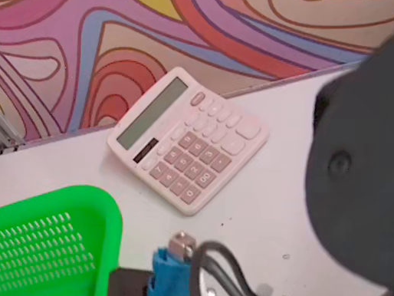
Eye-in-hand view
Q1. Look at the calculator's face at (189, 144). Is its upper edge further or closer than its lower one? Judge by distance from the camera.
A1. further

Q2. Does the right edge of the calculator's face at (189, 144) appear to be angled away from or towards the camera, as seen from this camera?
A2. towards

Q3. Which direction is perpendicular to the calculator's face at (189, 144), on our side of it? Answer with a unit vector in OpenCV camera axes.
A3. x=-0.25, y=-0.62, z=-0.74

